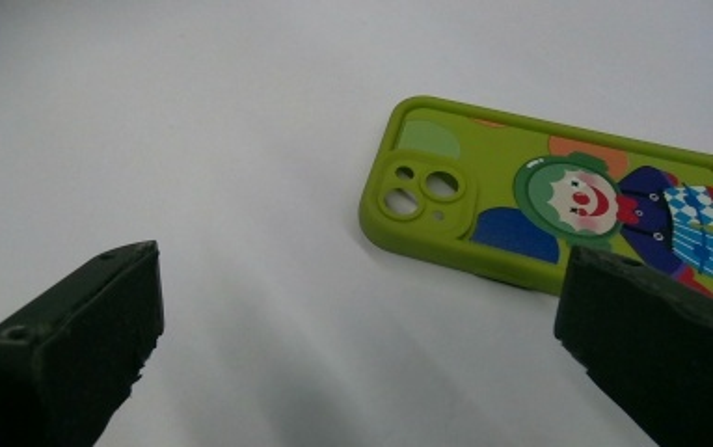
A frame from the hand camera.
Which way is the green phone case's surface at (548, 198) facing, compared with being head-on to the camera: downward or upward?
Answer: upward
